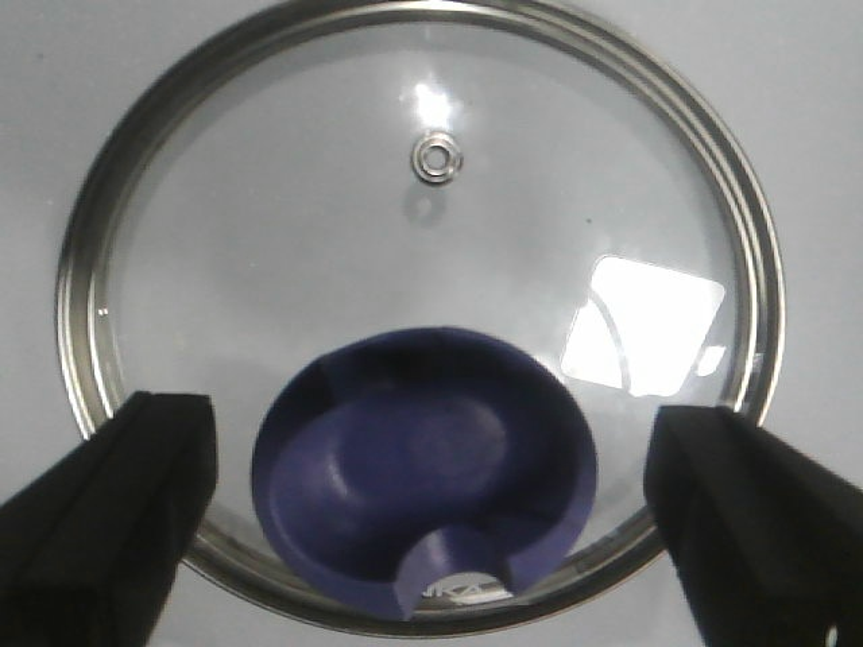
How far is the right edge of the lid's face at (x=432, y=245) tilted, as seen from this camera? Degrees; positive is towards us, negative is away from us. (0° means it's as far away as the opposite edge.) -1
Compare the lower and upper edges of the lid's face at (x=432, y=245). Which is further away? the lower edge
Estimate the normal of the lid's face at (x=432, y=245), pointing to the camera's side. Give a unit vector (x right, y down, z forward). [0.02, 0.37, -0.93]
